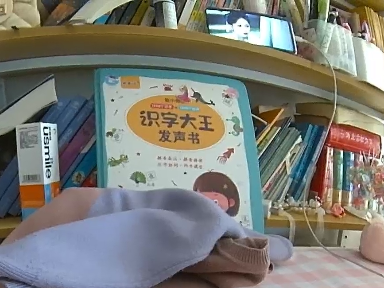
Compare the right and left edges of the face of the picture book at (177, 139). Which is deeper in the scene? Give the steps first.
Normal (right, down, forward): (0.28, -0.35, -0.89)
Result: right
